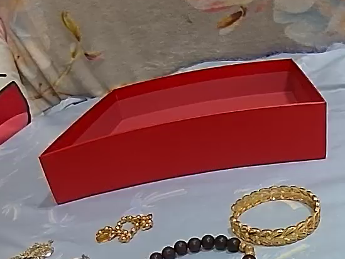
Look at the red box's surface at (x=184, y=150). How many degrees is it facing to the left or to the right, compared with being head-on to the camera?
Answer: to the left by 7 deg
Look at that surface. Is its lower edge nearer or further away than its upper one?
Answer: further away
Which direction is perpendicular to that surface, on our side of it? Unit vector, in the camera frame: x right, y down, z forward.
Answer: x=-0.15, y=0.31, z=-0.94
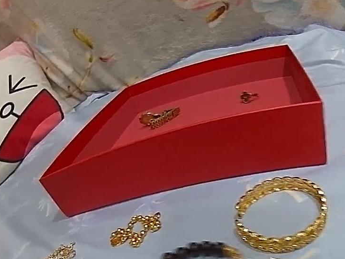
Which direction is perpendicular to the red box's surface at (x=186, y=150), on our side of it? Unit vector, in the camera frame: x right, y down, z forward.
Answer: x=-0.21, y=0.44, z=-0.87
